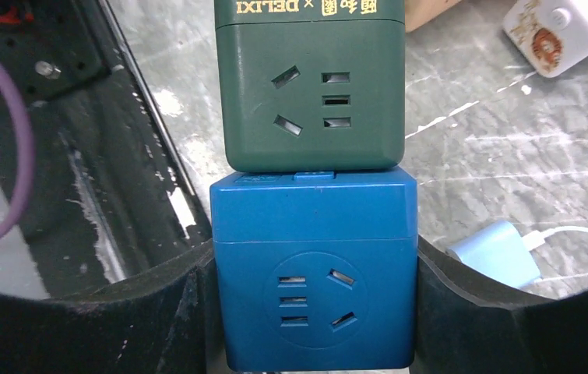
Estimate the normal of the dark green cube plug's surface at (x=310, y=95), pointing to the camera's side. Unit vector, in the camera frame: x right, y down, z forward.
(-0.11, 0.13, -0.99)
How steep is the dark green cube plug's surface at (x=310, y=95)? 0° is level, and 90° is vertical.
12 deg
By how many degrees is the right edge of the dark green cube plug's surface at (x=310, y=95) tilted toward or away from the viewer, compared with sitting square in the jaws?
Away by 1 deg
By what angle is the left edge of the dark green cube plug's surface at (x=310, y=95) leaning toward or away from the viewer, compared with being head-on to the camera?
Away by 4 deg
